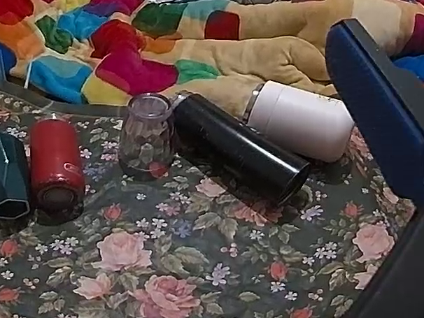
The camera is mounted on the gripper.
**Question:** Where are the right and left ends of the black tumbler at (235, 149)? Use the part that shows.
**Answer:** (296, 192) and (174, 102)

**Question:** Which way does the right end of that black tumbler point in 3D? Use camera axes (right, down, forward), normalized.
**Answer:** [0.68, 0.60, -0.42]

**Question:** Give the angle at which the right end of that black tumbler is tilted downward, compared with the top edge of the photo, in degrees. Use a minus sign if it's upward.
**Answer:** 37

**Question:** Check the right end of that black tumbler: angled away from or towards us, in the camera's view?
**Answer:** towards us

